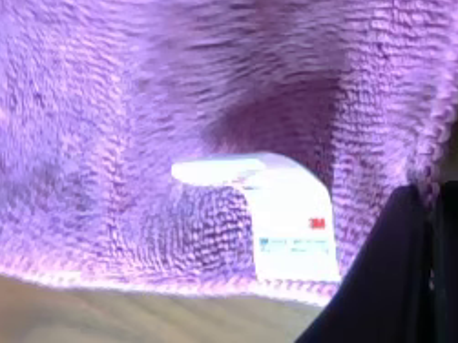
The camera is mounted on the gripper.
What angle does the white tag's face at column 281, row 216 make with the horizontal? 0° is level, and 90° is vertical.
10 deg
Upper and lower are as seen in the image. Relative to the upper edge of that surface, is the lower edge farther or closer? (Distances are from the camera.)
Farther
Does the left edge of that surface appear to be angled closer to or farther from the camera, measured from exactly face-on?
Farther
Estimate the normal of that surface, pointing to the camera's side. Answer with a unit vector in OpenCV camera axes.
x=-0.66, y=0.32, z=-0.68
